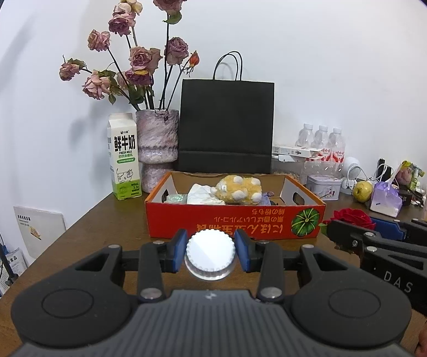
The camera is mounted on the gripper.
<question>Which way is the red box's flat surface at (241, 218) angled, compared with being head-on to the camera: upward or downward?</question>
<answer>downward</answer>
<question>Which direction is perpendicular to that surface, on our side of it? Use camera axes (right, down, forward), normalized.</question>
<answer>(0.01, 0.31, -0.95)</answer>
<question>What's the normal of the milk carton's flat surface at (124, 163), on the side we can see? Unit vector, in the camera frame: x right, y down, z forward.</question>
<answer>(0.61, 0.21, -0.77)</answer>
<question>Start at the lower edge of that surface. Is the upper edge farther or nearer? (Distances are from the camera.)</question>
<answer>nearer</answer>
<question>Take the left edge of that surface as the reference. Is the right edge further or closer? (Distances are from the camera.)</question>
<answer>further</answer>
